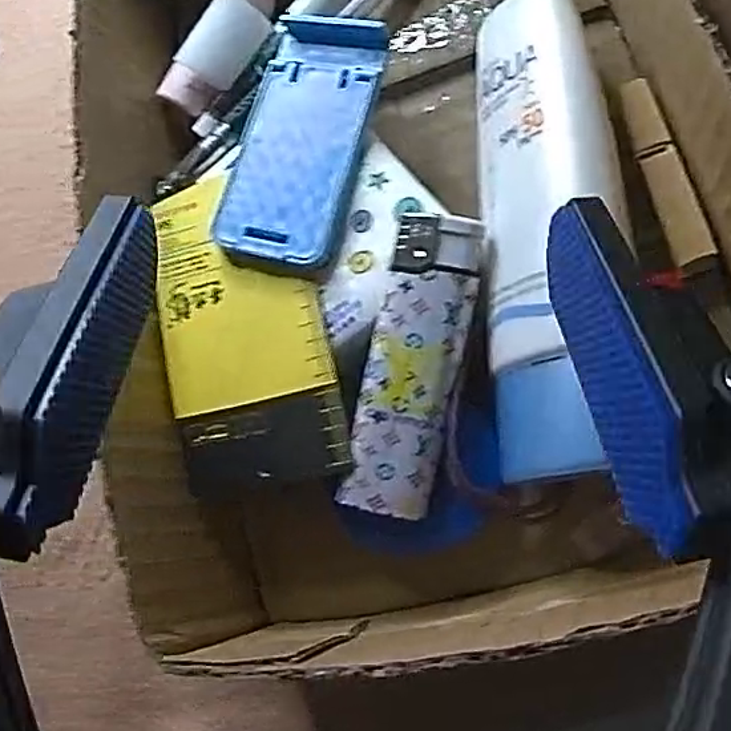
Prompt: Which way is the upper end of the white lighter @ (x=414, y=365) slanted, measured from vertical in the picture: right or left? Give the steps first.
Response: Ends: upper (x=444, y=214); lower (x=381, y=514)
Result: right

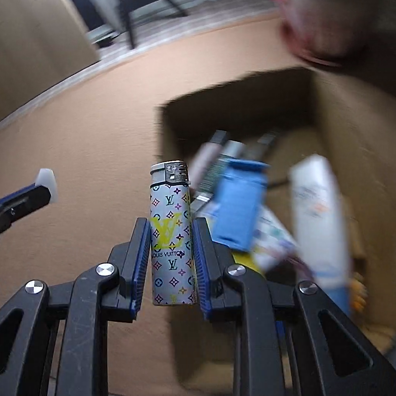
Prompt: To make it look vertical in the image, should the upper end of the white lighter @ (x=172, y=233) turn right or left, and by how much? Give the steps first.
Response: Ends: upper (x=169, y=160); lower (x=174, y=305)
Result: turn it 2 degrees right

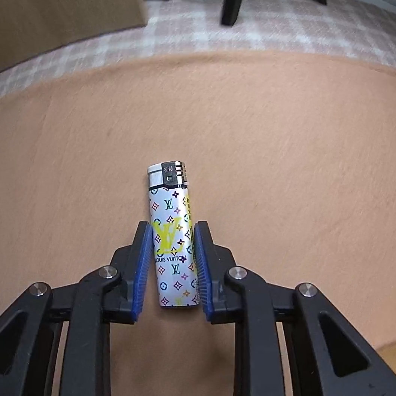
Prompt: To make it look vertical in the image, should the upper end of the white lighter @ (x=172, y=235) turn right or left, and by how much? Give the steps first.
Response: Ends: upper (x=164, y=162); lower (x=180, y=306)
Result: turn it 6 degrees right

